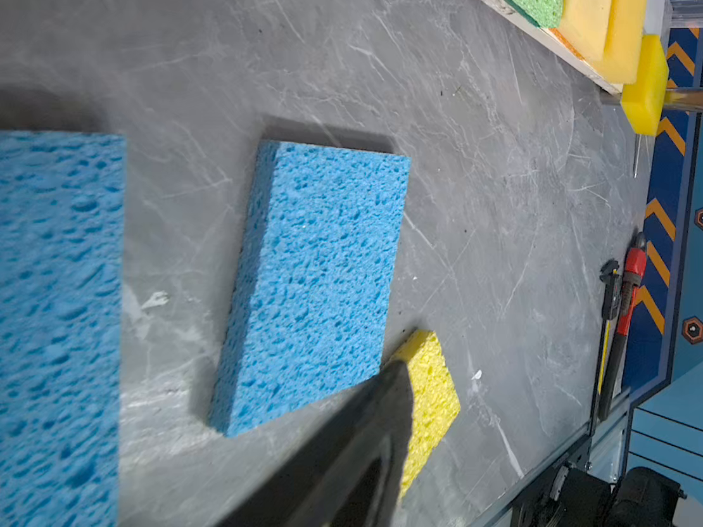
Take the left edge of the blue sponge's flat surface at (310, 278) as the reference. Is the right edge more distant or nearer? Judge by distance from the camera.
More distant
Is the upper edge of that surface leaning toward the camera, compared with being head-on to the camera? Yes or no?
Yes
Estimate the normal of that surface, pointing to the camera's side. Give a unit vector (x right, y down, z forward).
x=0.62, y=0.23, z=-0.75
